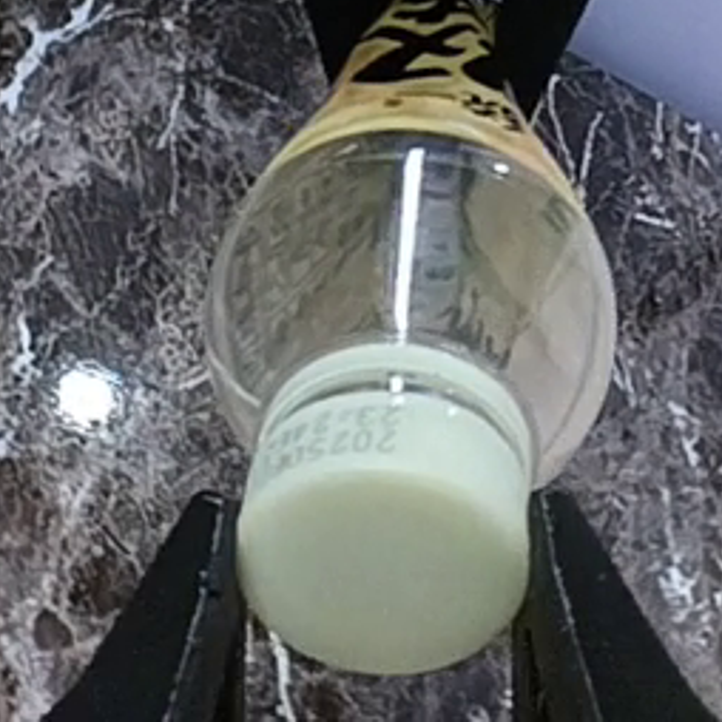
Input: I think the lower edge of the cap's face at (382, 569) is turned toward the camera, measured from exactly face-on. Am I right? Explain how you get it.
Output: Normal (right, down, forward): x=-0.10, y=0.43, z=-0.90
Result: Nope
